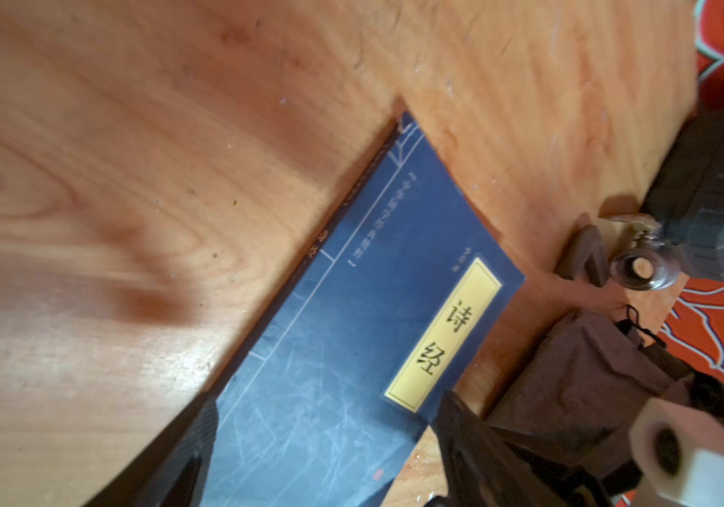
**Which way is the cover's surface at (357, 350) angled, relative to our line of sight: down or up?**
Down

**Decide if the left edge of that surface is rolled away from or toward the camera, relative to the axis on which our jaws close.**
Toward

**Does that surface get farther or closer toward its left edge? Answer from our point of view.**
Closer

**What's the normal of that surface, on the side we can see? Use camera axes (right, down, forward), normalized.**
(0.51, 0.27, -0.81)

